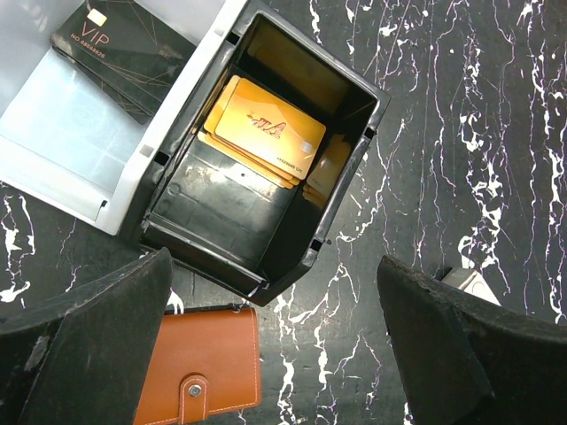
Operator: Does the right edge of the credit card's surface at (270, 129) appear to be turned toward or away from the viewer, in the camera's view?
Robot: Away.
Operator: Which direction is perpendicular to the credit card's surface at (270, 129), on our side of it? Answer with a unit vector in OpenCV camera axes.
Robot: [0.32, -0.03, -0.95]
